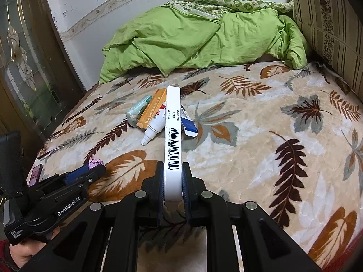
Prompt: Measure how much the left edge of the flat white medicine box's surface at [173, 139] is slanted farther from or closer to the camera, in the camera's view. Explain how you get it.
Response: Normal (right, down, forward): (0.15, -0.42, -0.90)
Result: closer by 7 degrees

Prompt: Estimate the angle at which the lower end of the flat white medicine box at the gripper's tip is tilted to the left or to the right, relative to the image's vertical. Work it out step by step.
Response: Ends: lower [173, 204]; upper [172, 84]
Result: right by 1 degree

